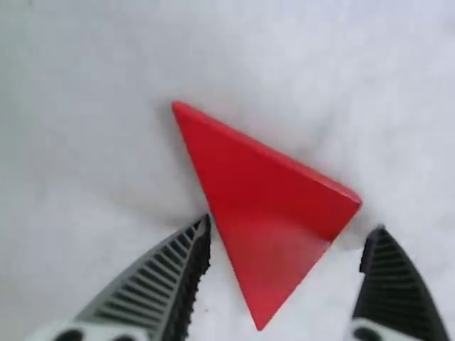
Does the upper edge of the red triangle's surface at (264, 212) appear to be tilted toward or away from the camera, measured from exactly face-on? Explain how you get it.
Normal (right, down, forward): (-0.05, 0.46, -0.88)
Result: toward the camera
